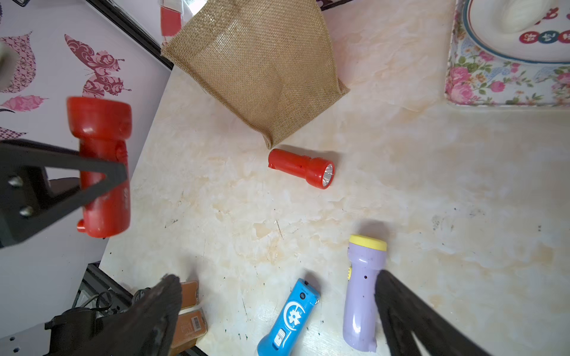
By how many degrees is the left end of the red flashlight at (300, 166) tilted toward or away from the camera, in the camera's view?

Away by 34°.

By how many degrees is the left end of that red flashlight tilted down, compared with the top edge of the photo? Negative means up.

-20

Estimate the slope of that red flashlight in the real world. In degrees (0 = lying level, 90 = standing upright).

5°.

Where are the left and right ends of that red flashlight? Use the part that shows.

(269, 155) and (332, 178)

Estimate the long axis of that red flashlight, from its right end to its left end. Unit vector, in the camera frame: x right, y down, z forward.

[-0.75, -0.30, 0.59]

